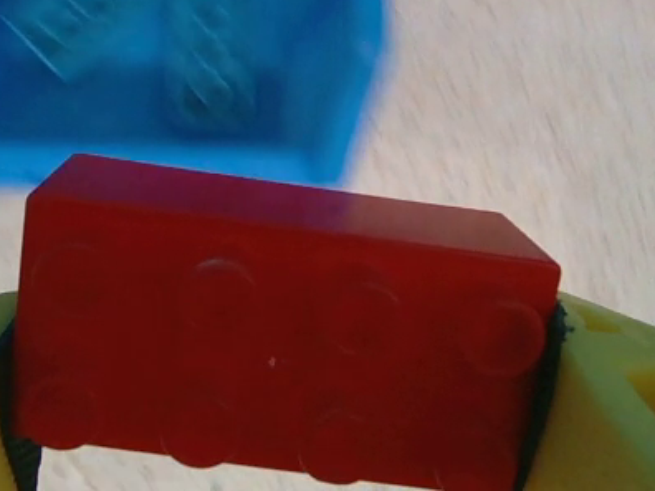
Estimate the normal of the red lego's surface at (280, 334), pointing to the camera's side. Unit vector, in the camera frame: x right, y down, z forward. [0.09, 0.33, -0.94]
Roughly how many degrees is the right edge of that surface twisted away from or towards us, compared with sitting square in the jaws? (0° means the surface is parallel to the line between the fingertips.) 1° away from us
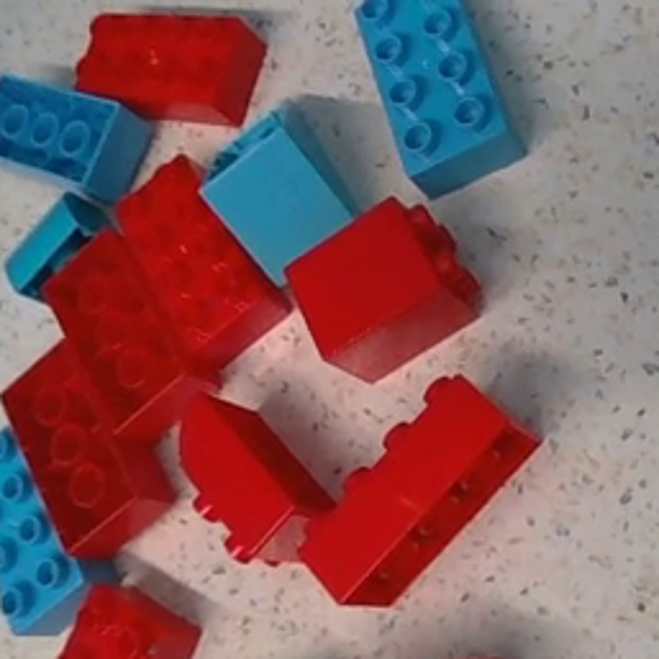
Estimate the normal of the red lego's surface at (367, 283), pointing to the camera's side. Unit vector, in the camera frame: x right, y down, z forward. [-0.43, -0.25, -0.86]
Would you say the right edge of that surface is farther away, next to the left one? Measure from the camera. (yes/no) No
